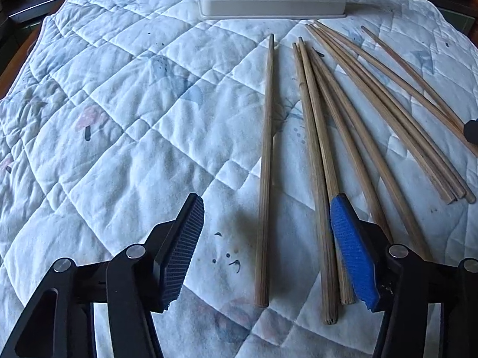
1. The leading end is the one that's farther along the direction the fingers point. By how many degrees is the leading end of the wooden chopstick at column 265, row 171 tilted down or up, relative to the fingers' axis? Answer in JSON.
{"direction": "up", "degrees": 35}
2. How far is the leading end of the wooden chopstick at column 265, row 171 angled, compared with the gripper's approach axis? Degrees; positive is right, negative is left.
2
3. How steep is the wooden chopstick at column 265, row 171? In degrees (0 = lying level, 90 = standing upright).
1°
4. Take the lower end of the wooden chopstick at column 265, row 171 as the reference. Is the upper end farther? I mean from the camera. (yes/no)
Yes
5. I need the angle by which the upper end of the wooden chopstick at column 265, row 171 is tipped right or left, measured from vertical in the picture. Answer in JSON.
{"direction": "right", "degrees": 2}
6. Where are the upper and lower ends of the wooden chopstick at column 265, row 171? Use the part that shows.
column 271, row 33 and column 260, row 307
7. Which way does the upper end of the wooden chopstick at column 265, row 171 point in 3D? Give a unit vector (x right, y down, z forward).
[0.09, -0.87, 0.49]
